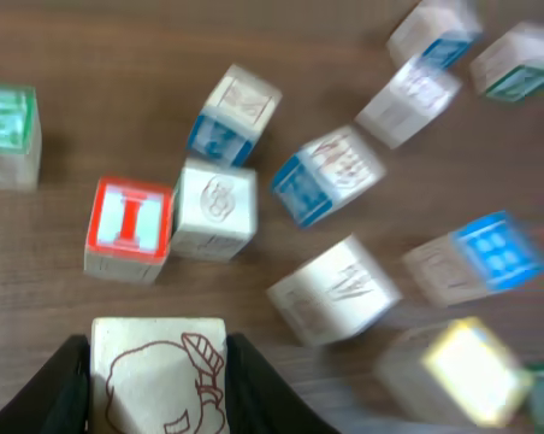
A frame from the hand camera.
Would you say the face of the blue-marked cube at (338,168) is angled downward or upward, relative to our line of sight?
Upward.
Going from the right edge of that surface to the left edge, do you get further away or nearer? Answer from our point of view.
Nearer.
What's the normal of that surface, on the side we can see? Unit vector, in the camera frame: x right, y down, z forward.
x=0.42, y=-0.39, z=-0.82
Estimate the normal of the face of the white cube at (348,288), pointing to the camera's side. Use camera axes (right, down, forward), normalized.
x=0.40, y=-0.40, z=-0.83
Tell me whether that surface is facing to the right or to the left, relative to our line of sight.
To the right.
